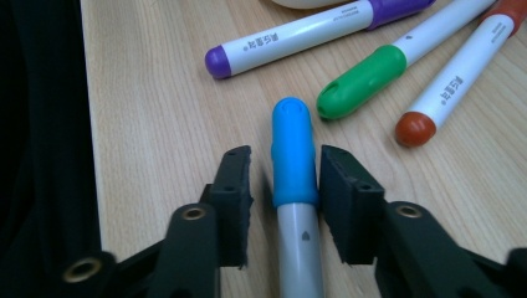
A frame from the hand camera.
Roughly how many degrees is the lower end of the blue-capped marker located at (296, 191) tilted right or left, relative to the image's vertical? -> right by 4°
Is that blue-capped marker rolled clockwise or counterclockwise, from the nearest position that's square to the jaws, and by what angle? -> counterclockwise by 2°
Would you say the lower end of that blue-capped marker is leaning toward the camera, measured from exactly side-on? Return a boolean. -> true
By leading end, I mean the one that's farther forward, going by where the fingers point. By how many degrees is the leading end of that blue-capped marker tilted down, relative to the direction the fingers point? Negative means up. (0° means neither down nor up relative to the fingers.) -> -47
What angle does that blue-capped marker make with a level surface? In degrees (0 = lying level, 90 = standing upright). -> 0°
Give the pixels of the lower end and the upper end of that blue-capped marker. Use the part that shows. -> (304, 297) and (289, 97)
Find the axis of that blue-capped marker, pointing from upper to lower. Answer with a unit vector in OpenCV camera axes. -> x=0.02, y=0.91, z=-0.42
